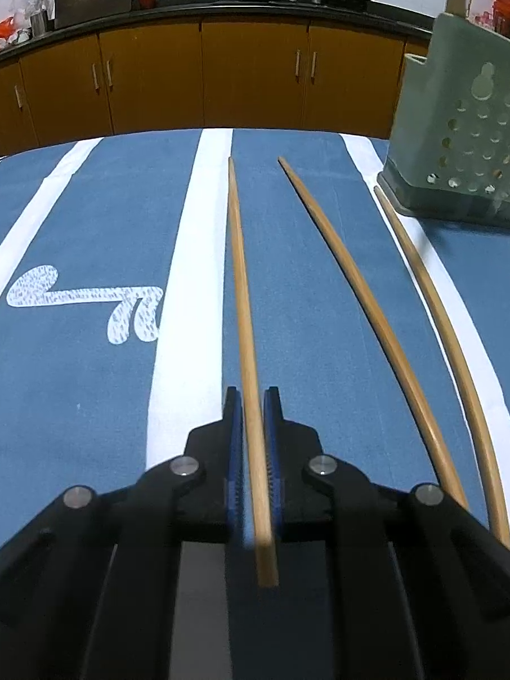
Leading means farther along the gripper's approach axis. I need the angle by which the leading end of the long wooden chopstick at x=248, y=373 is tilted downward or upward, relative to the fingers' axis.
34 degrees up.
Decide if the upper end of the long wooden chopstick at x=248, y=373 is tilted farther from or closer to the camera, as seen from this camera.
Farther.
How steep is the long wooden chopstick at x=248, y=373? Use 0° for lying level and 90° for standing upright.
2 degrees.
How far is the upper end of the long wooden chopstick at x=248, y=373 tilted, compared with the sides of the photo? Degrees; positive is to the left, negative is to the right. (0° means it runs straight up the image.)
5
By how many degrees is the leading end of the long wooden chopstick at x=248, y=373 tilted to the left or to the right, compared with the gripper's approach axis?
5 degrees left.
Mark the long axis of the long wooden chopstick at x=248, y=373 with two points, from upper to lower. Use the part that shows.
x=230, y=157 and x=269, y=587
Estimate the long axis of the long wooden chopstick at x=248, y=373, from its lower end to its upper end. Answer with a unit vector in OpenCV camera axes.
x=-0.09, y=-0.80, z=0.59
